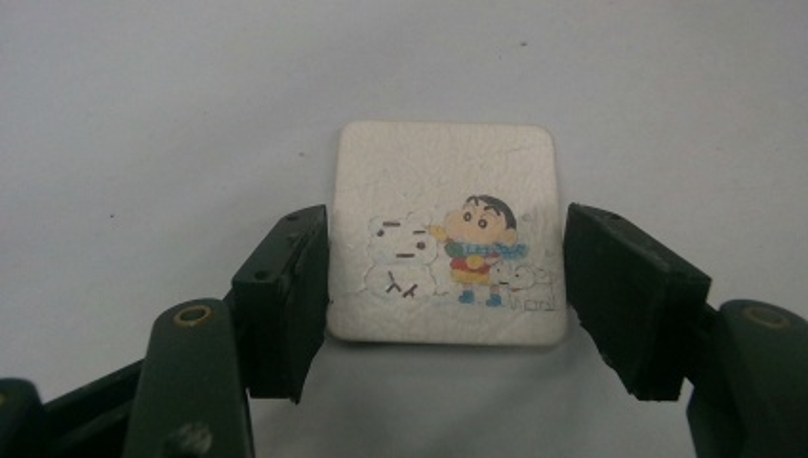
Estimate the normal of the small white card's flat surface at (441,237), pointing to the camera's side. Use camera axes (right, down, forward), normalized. [0.01, -0.27, -0.96]
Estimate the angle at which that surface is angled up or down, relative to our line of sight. up by 14 degrees
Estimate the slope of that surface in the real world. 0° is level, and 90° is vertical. 2 degrees
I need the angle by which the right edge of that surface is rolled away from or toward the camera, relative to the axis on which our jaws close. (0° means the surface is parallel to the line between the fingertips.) away from the camera by 1 degree
